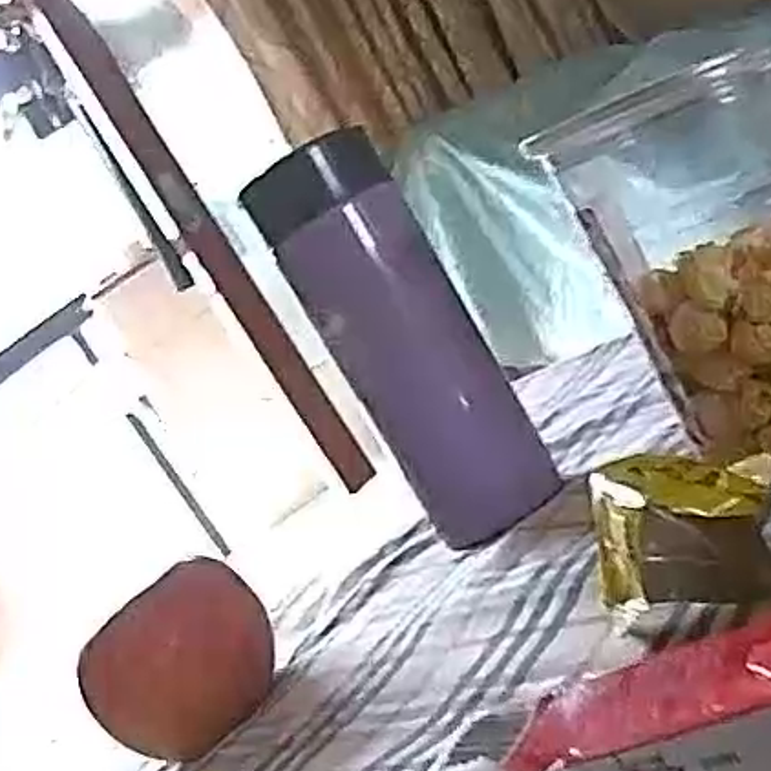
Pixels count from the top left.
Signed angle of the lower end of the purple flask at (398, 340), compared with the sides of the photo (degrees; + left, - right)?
-30
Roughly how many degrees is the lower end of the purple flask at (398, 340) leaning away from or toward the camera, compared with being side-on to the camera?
Away by 1 degree
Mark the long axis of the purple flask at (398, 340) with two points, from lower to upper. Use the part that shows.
(508, 533) and (288, 151)
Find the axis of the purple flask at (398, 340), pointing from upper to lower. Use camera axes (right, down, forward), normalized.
[0.50, 0.86, 0.04]
